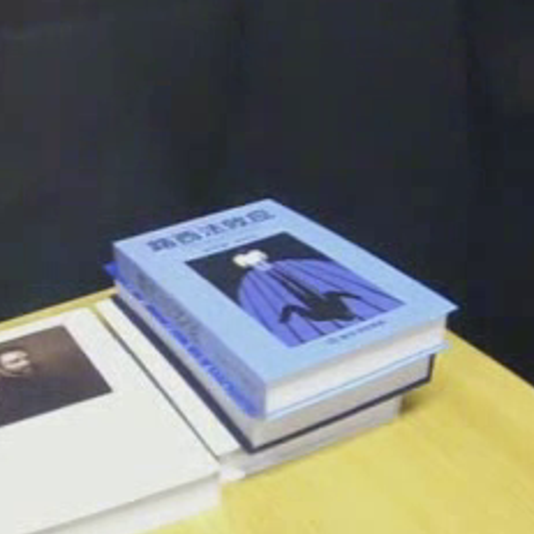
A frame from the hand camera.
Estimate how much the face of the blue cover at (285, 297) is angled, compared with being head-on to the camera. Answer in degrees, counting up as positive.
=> 59
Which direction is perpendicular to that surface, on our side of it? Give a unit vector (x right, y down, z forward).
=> [-0.05, -0.88, -0.48]
